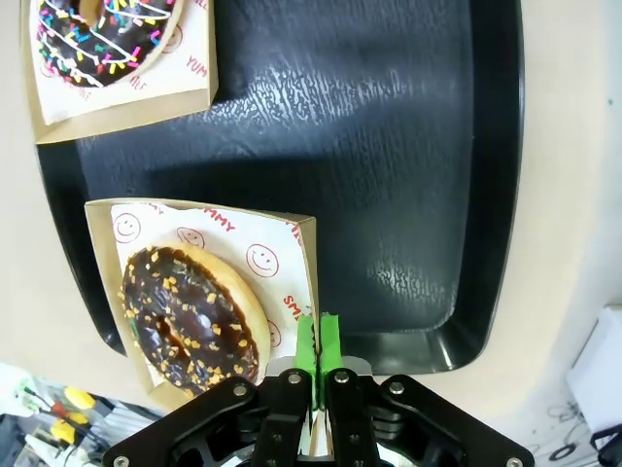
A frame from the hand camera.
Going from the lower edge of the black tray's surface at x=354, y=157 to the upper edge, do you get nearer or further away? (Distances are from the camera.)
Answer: nearer
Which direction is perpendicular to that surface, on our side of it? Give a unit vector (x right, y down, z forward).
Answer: [-0.10, 0.42, -0.90]
